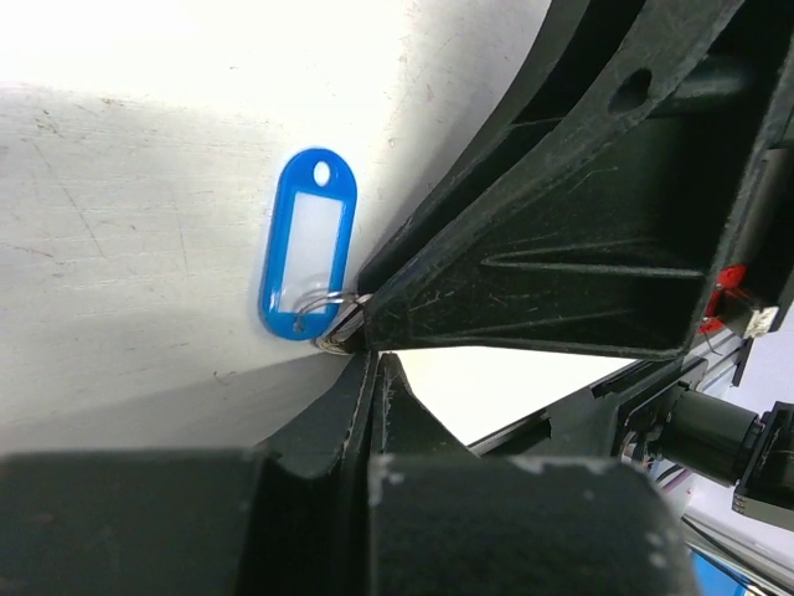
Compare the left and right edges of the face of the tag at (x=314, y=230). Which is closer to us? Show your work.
Normal (right, down, forward): [0.67, 0.27, -0.69]
Result: The left edge

